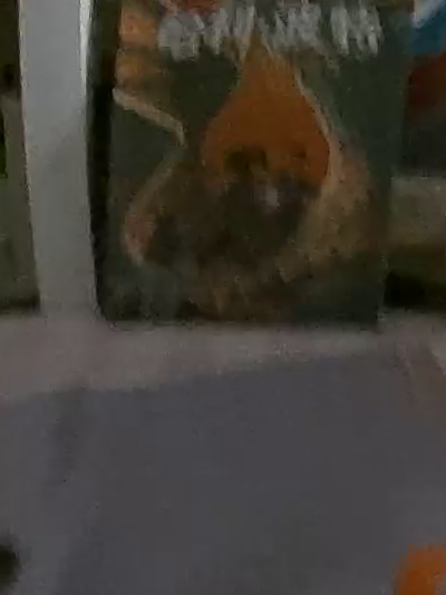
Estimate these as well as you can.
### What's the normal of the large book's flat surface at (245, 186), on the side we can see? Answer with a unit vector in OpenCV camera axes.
(-0.30, 0.08, -0.95)

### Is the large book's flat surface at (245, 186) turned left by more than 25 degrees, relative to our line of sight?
No.

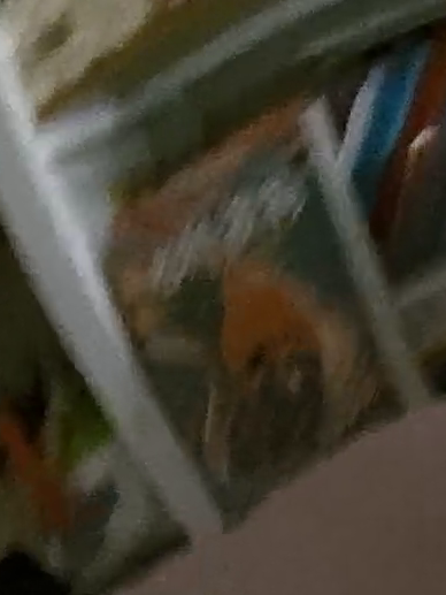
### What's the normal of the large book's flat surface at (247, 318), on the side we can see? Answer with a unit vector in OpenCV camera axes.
(-0.54, 0.17, -0.83)

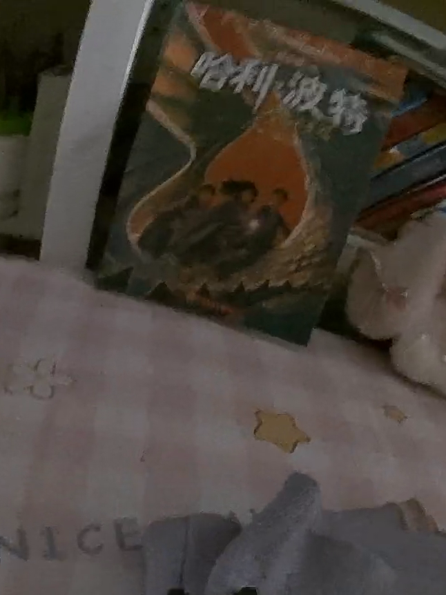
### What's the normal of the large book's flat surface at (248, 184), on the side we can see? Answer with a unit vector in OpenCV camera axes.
(-0.06, 0.17, -0.98)

